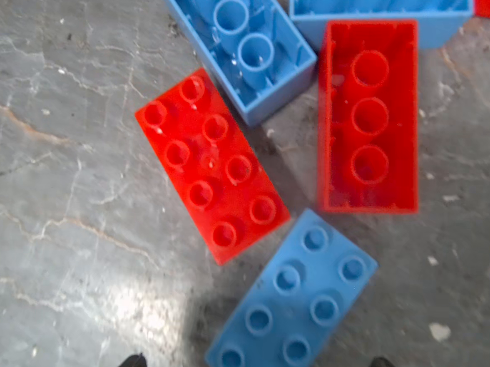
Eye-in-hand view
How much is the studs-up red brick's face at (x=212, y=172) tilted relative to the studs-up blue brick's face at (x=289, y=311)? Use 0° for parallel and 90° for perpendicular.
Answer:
3°
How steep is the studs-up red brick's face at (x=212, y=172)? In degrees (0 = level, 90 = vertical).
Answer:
1°
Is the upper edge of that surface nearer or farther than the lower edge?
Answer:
farther
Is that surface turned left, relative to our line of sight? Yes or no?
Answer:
yes
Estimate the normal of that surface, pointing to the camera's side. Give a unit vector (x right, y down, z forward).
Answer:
(-0.10, -0.15, -0.98)
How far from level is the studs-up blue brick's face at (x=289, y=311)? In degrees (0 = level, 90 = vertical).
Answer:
3°
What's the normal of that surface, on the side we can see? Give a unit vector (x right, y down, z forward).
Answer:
(-0.05, -0.14, -0.99)
